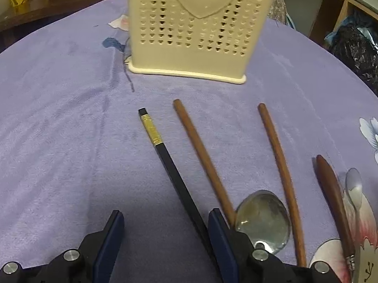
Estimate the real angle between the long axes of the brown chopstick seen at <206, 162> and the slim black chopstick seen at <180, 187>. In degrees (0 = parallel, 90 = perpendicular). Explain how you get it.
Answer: Ends: upper <174, 99>; lower <236, 226>
Axis, lower to upper (right, down, forward): [-0.36, -0.76, 0.55]
Other ends: upper <141, 108>; lower <219, 266>
Other axis, lower to upper: [-0.44, -0.74, 0.51]
Result: 5°
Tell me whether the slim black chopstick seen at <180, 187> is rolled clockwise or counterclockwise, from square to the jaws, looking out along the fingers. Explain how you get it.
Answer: Ends: upper <141, 108>; lower <219, 266>
Axis, lower to upper (right, down, forward): [-0.44, -0.74, 0.51]
Fingers: [-0.11, -0.18, 0.98]
Result: Counterclockwise
